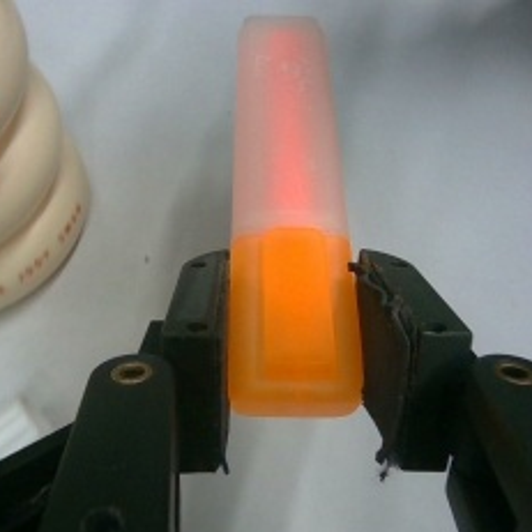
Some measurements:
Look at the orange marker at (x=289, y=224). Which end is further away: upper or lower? the upper end
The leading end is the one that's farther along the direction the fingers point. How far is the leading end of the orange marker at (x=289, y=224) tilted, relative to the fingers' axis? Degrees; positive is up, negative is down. 46
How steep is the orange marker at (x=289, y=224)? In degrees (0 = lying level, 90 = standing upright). 1°
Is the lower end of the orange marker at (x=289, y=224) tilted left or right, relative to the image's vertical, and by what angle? right by 2°
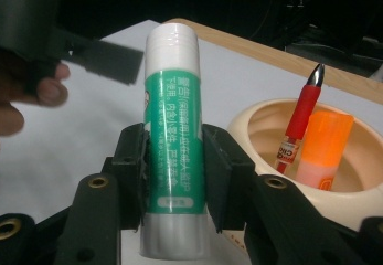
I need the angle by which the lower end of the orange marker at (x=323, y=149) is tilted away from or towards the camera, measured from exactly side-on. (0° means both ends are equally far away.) away from the camera by 5°
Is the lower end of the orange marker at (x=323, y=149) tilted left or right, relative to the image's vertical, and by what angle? left by 17°
